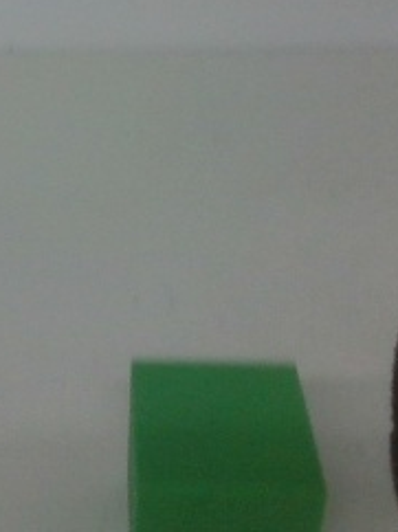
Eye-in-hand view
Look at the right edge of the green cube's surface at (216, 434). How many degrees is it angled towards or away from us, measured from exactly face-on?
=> away by 8 deg
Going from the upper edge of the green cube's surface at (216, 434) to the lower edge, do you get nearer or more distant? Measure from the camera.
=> nearer
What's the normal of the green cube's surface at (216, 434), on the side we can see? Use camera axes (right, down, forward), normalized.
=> [0.08, -0.80, -0.60]
